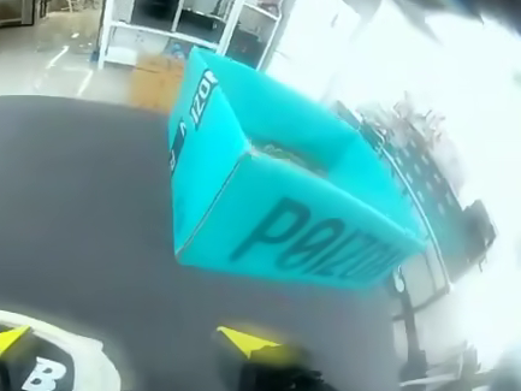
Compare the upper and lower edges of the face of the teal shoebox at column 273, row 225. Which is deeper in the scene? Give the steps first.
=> Normal (right, down, forward): (0.22, 0.72, -0.66)
Result: lower
